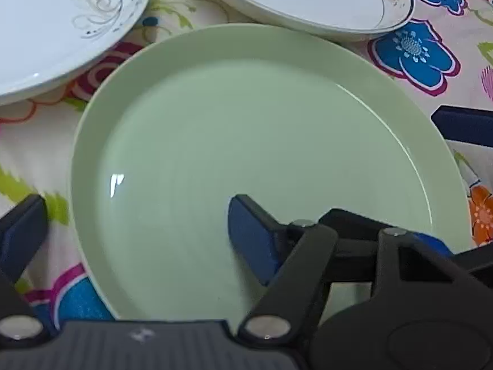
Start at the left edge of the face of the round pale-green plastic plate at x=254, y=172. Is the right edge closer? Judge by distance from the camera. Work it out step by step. Normal (right, down, forward): [0.27, -0.50, -0.83]
Result: No.
